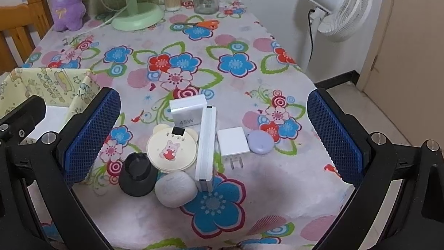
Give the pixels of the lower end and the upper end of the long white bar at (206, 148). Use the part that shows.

(202, 191) and (209, 105)

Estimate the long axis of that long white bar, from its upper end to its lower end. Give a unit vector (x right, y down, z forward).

[-0.02, 0.80, -0.60]

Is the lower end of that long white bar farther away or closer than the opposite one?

Closer

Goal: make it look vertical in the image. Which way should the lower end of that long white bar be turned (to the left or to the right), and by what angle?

Turn it right by 5 degrees

